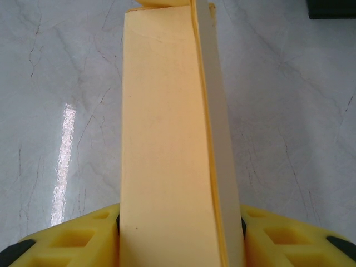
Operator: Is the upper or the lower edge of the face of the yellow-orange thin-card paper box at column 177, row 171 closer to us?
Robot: The lower edge
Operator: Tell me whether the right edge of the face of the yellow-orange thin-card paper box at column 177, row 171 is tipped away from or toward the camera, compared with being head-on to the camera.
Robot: Toward the camera
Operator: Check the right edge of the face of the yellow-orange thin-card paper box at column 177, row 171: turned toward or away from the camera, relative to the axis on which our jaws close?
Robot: Toward the camera
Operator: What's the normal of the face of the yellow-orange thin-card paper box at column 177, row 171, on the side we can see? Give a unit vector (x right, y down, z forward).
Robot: x=-0.21, y=-0.31, z=-0.93
